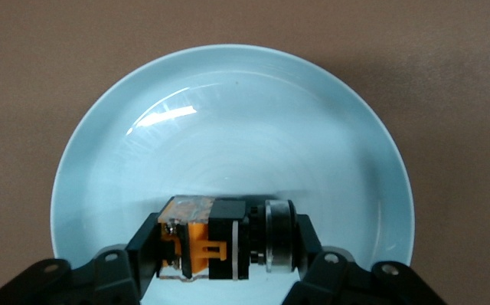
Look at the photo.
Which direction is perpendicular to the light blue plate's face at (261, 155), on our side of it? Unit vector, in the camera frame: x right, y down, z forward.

[-0.05, 0.20, -0.98]

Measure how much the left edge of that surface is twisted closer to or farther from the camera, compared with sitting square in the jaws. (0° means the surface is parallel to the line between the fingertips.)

Farther from the camera by 2 degrees

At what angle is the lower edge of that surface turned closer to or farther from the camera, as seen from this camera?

Farther from the camera by 12 degrees

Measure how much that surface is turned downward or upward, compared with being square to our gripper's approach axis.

Downward by 1 degree

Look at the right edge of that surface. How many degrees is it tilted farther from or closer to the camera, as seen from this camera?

0 degrees

